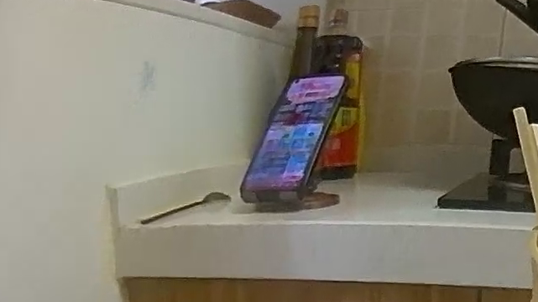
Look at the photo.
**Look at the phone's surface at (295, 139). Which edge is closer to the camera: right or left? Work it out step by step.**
Normal (right, down, forward): x=-0.42, y=-0.62, z=-0.66
Result: Right.

